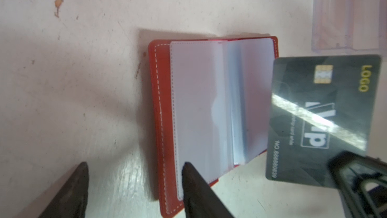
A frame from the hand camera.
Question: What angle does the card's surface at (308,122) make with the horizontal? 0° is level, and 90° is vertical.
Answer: 49°

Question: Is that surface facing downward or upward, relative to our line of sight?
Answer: downward

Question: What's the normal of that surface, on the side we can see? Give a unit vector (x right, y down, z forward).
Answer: x=-0.06, y=0.26, z=-0.96

